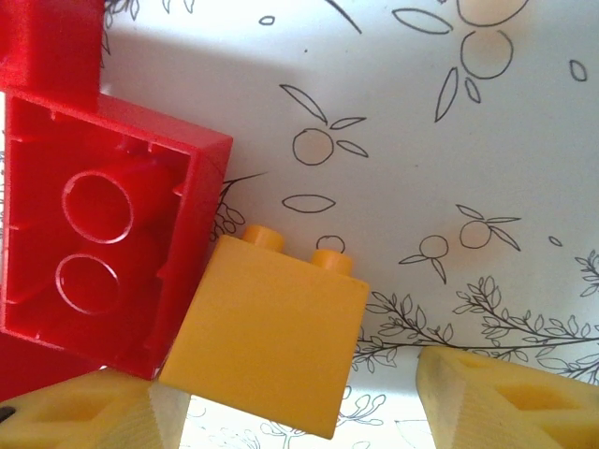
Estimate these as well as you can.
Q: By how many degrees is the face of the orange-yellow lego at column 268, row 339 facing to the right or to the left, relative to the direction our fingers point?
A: 12 deg right
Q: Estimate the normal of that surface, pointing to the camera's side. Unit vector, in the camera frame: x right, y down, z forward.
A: (0.14, -0.30, -0.94)
